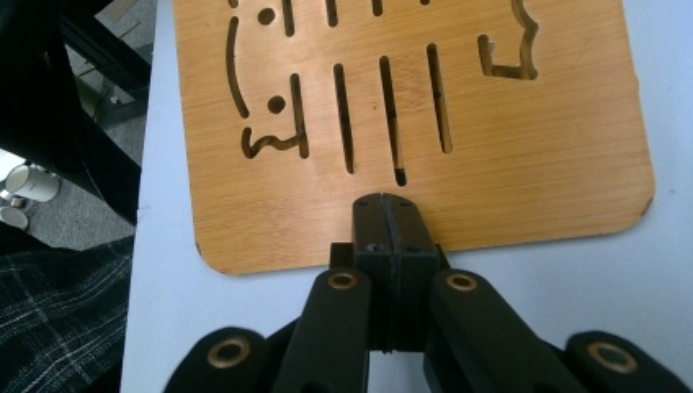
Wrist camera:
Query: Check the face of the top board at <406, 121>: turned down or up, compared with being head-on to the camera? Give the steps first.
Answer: Normal (right, down, forward): [-0.20, -0.26, -0.94]
Result: up
